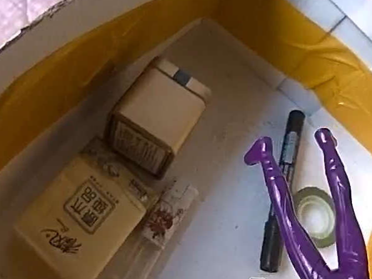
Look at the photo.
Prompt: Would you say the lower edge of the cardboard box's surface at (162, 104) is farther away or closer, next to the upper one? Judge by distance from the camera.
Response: closer

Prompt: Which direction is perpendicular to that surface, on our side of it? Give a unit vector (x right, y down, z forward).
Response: [0.32, -0.39, -0.86]

